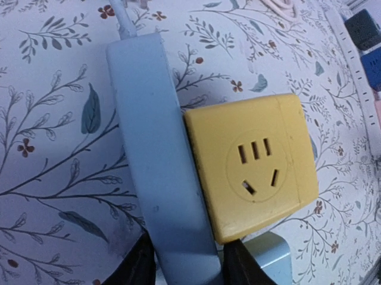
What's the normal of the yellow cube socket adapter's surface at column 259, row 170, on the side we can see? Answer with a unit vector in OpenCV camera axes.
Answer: [0.20, -0.10, -0.97]
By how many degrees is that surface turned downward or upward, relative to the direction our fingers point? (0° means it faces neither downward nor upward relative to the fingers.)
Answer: 32 degrees upward
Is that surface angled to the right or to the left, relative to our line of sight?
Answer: to the right
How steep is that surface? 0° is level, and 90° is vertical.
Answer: 10 degrees
